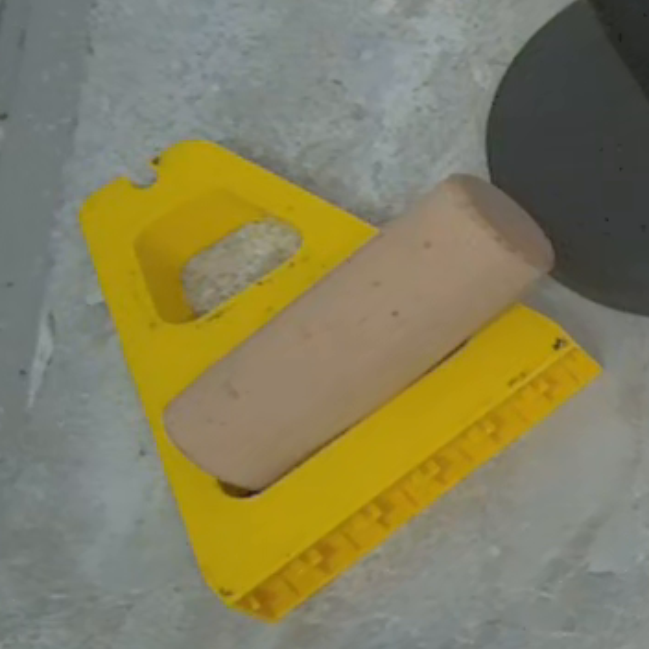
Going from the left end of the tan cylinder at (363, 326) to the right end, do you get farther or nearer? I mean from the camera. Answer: nearer
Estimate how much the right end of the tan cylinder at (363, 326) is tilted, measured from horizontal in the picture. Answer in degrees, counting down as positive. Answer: -39
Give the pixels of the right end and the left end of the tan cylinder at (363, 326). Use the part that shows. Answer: (515, 202) and (195, 465)
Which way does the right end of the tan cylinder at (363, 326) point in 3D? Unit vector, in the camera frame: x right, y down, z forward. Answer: x=0.64, y=-0.67, z=-0.38
